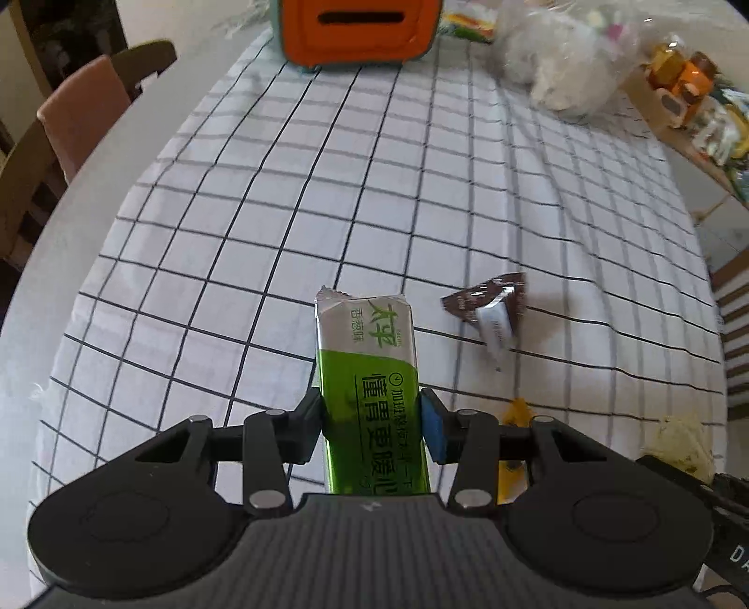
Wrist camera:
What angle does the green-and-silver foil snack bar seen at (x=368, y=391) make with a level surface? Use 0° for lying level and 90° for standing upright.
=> 4°.
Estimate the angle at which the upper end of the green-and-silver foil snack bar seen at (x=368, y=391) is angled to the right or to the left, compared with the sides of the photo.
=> Left by 7°.
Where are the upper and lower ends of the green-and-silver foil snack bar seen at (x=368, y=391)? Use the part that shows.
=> (x=356, y=281) and (x=381, y=500)
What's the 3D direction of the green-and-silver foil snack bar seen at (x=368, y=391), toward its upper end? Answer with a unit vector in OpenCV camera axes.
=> (-0.12, -0.94, 0.32)
